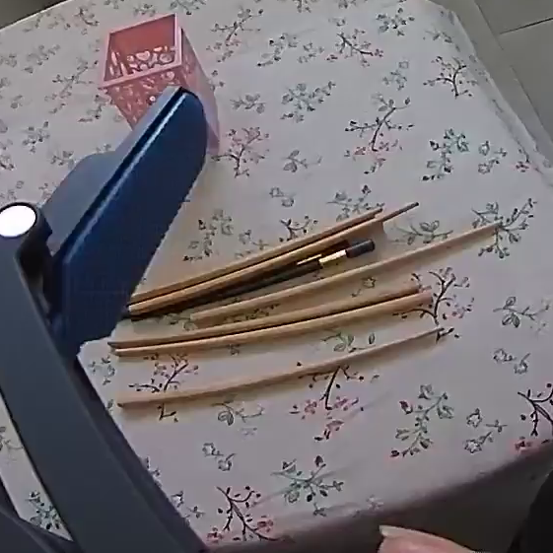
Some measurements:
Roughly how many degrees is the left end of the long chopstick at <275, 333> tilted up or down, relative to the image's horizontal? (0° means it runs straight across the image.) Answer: 10 deg down.
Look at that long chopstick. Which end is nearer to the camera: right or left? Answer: Right.
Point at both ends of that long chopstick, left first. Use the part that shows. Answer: <116, 352> and <432, 295>
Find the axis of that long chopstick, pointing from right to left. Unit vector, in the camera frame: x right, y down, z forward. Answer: [-0.94, 0.24, 0.23]
